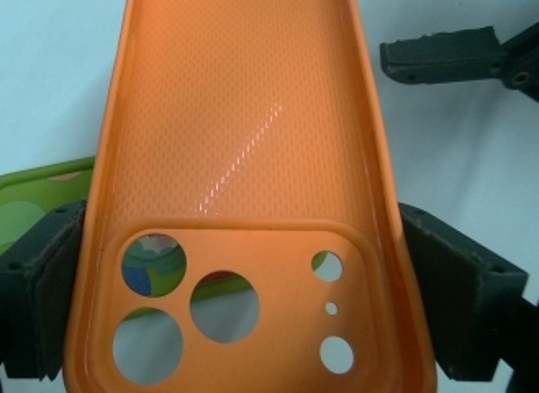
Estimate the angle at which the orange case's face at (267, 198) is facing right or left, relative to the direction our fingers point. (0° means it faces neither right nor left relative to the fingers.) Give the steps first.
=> Normal (right, down, forward): [0.13, -0.41, -0.90]
Fingers: [-0.18, -0.32, 0.93]
Result: 3 degrees left
